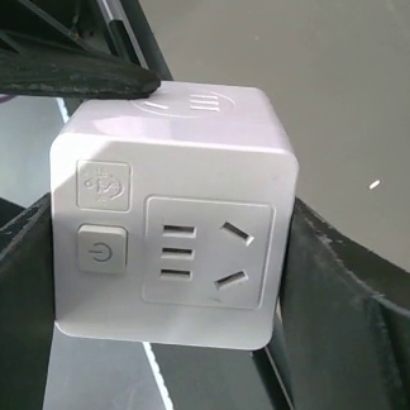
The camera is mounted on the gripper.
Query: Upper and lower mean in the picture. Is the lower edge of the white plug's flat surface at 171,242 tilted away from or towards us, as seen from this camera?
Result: Away
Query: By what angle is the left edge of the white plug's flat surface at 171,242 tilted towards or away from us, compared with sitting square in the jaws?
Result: 3° away
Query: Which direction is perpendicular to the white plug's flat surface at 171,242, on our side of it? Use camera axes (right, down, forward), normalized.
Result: (0.00, 0.40, -0.92)
